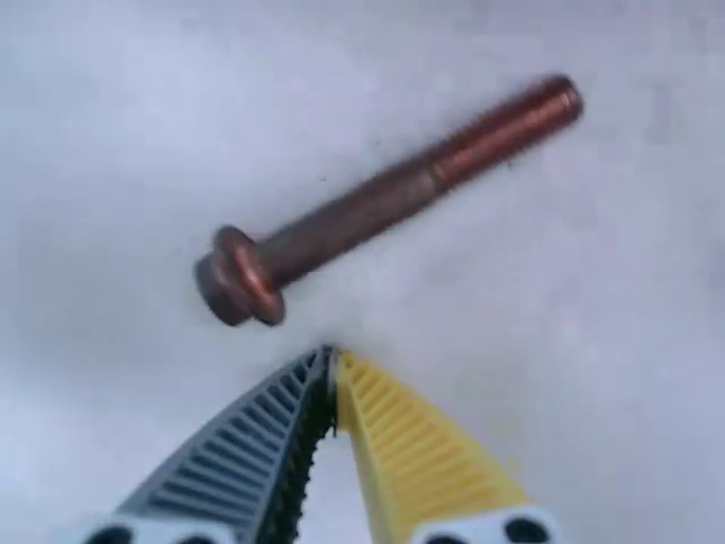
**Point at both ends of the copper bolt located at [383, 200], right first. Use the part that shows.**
[578, 89] and [205, 302]

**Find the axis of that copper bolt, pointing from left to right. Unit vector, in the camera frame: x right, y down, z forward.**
[0.86, -0.47, -0.18]

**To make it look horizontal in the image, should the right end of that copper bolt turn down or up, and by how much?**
Turn it down by 30 degrees

